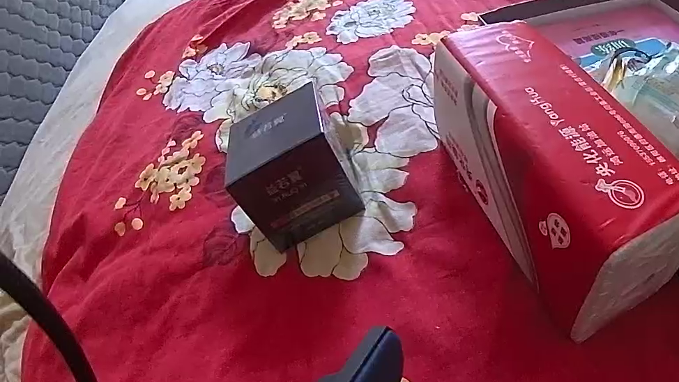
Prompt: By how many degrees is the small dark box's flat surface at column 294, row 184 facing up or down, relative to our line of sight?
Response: 35° down

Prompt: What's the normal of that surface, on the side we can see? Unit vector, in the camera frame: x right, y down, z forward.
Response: (0.18, 0.58, -0.79)

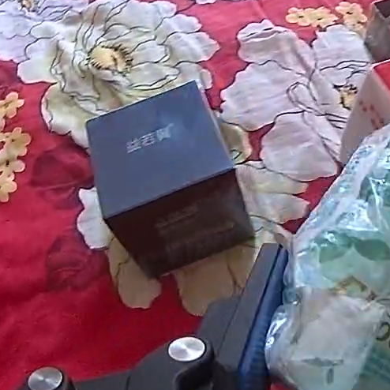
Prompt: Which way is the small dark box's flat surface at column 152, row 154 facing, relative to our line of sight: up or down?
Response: up

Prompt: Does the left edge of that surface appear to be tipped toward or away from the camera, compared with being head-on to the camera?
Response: away

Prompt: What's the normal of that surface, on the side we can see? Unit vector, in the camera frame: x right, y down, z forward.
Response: (-0.23, -0.53, -0.81)

